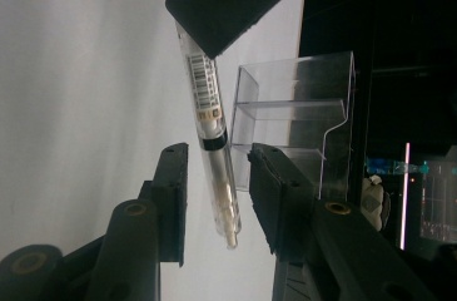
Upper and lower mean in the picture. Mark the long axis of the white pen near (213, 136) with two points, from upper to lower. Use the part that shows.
(193, 20) and (233, 248)
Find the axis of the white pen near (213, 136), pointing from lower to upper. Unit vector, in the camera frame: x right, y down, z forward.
(-0.14, -0.90, -0.42)
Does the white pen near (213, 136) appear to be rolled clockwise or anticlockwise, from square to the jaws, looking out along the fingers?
anticlockwise
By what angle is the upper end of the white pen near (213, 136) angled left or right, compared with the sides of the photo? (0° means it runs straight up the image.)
10° left
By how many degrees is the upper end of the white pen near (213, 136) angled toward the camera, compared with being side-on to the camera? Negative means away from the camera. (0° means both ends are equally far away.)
26
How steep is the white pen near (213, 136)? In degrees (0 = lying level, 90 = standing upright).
1°
